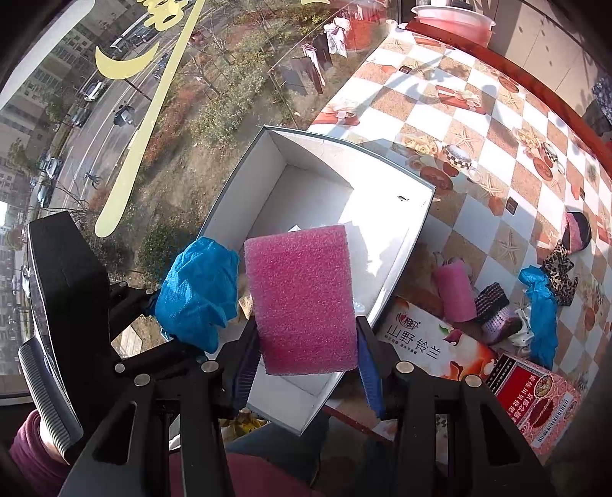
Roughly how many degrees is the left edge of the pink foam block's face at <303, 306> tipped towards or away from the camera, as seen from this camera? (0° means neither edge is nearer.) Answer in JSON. {"direction": "away", "degrees": 2}
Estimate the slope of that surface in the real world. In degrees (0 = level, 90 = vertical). 14 degrees
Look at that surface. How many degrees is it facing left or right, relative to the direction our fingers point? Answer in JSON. {"direction": "left", "degrees": 1}
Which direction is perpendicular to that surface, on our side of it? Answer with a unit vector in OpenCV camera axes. x=-0.03, y=-0.02, z=-1.00
